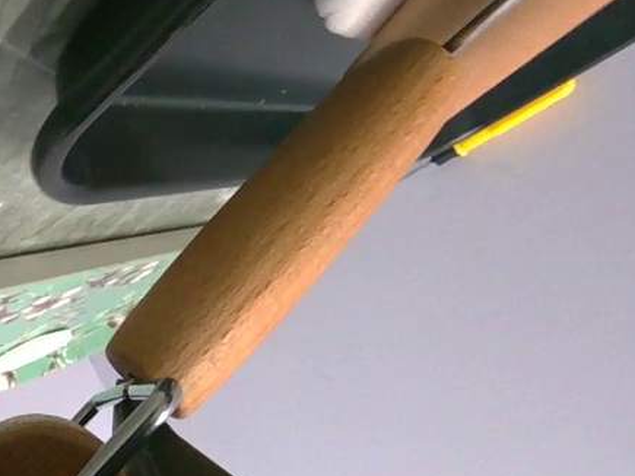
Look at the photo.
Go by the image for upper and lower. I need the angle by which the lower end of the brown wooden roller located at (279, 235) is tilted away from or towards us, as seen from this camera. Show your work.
Ends: lower (143, 392); upper (442, 47)
Axis, upper to lower (right, down, forward): x=-0.56, y=0.70, z=-0.44
Result: 27 degrees towards
